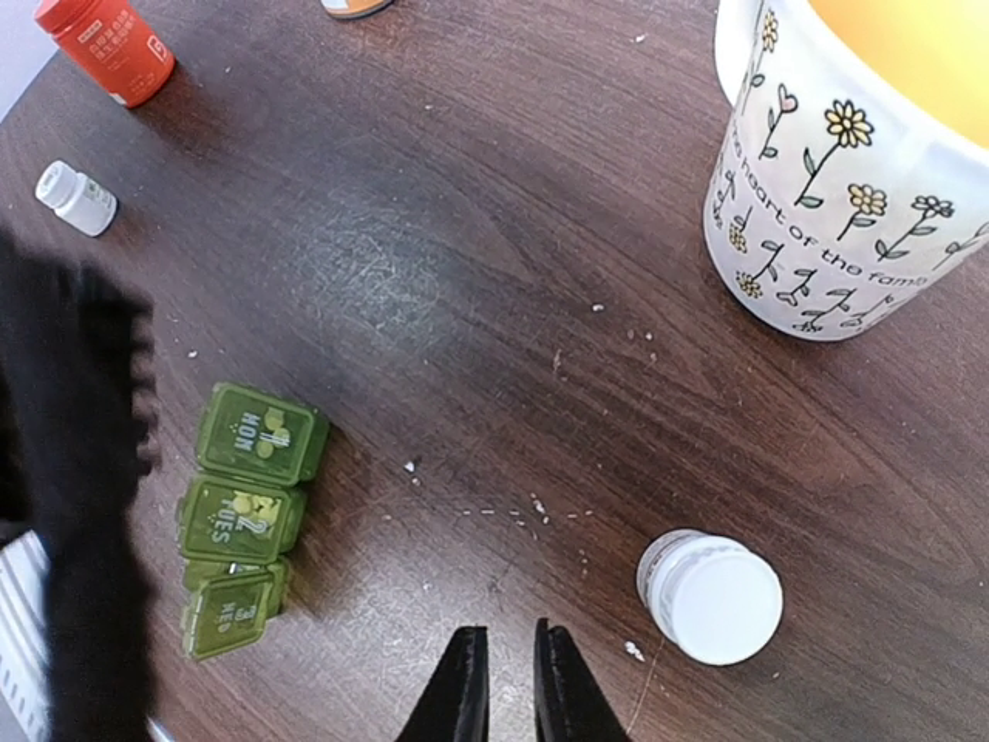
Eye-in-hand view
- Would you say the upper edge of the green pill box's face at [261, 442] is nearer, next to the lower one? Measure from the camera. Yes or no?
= Yes
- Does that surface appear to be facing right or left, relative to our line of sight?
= Right
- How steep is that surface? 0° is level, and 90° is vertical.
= 65 degrees
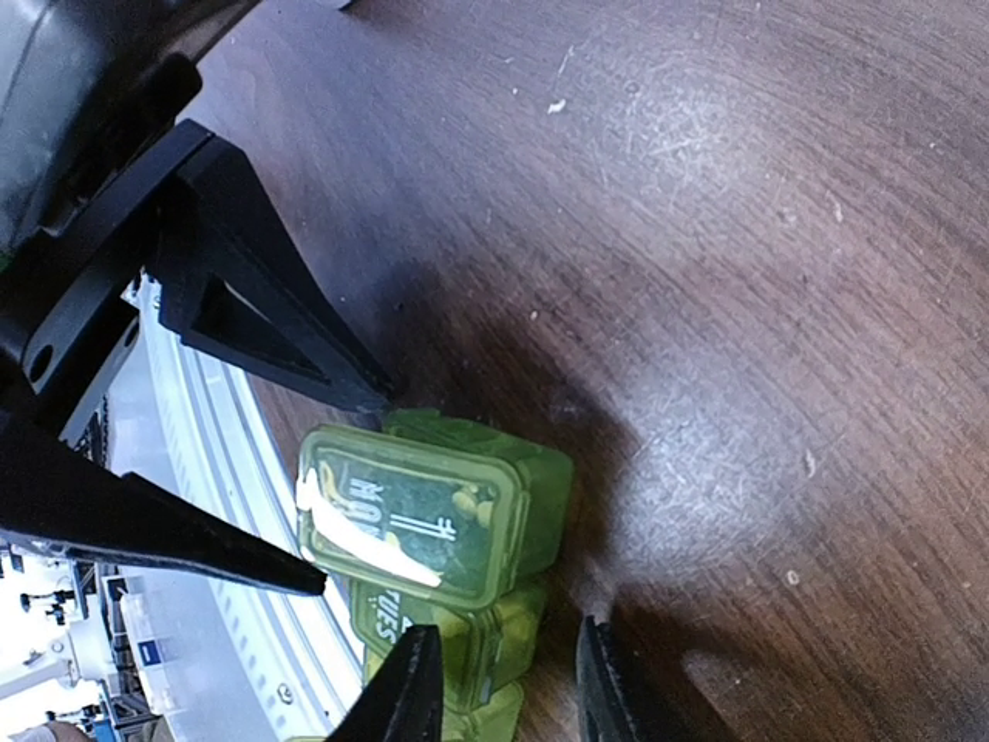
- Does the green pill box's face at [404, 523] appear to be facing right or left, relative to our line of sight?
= Left
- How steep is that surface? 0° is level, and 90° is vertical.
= 27 degrees
